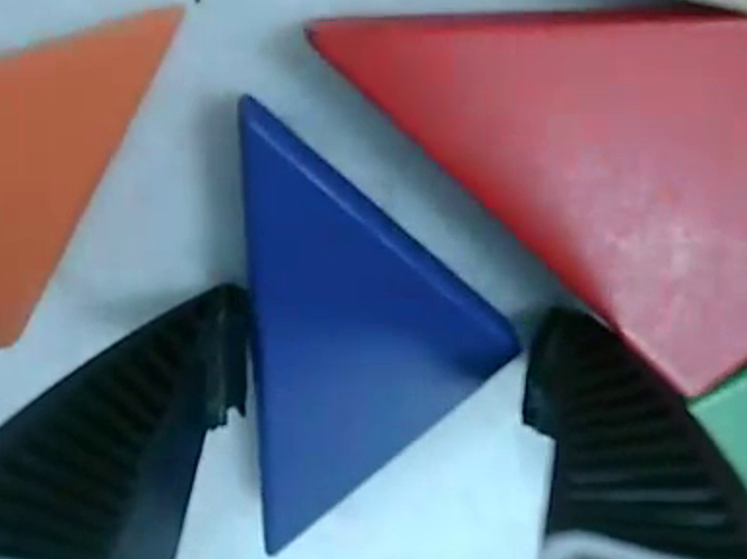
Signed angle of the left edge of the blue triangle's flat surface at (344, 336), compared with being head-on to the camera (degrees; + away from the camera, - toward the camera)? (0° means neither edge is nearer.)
-6

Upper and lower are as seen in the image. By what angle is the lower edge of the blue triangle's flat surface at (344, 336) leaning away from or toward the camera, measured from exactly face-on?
34° away

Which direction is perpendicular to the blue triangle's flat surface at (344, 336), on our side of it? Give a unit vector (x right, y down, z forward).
[0.11, 0.51, -0.85]

